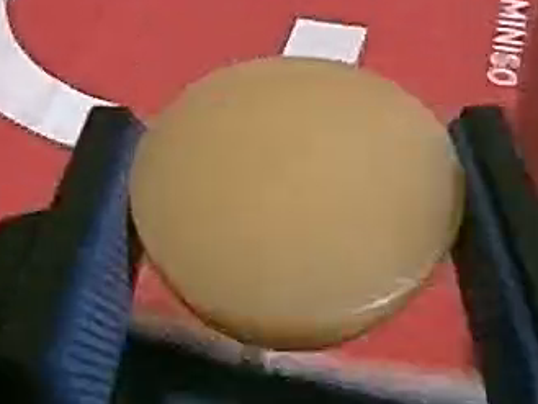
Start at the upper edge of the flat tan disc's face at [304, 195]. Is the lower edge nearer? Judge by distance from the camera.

yes

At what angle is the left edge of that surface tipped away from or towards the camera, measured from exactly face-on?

0°

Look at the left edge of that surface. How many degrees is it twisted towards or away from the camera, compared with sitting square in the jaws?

away from the camera by 1°

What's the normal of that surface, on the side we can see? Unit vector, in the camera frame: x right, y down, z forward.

(-0.03, -0.46, -0.89)

